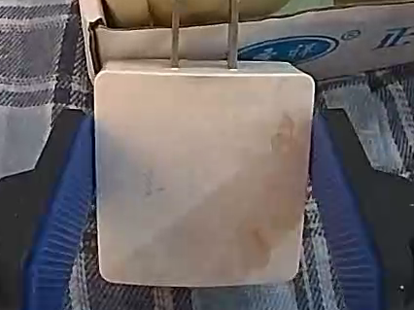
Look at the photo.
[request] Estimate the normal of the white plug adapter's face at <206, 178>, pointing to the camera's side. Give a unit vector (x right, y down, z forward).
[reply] (0.05, 0.22, -0.97)
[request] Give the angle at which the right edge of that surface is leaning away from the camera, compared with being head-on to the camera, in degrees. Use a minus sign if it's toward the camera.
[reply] 3
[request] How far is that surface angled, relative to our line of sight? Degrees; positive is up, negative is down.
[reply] -15
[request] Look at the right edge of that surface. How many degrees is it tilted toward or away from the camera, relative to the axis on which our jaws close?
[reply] away from the camera by 2°
